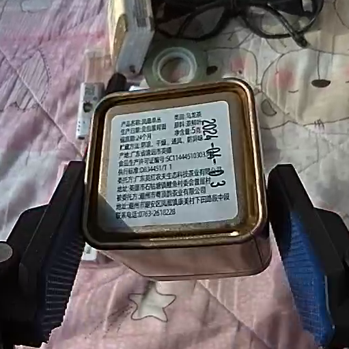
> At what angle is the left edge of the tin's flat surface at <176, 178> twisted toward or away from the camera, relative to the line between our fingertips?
away by 14 deg
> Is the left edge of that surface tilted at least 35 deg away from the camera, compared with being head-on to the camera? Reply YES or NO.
NO
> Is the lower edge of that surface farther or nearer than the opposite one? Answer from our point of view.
nearer
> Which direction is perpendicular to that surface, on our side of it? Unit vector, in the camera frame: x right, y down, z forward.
[-0.25, -0.37, -0.89]
